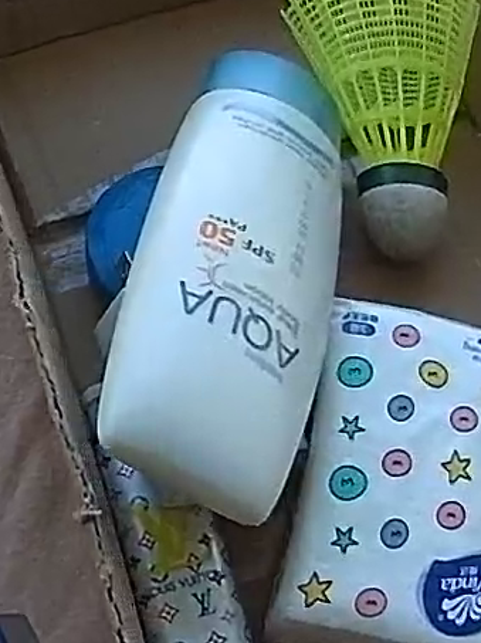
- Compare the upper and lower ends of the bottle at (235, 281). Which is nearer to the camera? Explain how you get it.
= Ends: lower (185, 507); upper (265, 53)
Axis, upper to lower (right, down, forward): x=-0.14, y=0.72, z=-0.68
Result: the lower end
